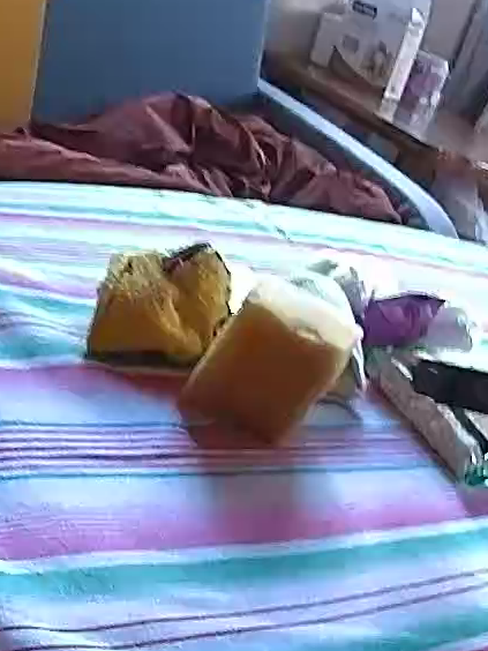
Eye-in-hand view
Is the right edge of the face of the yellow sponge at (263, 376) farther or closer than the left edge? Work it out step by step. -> Normal (right, down, forward): x=-0.20, y=0.34, z=-0.92
Result: Closer.
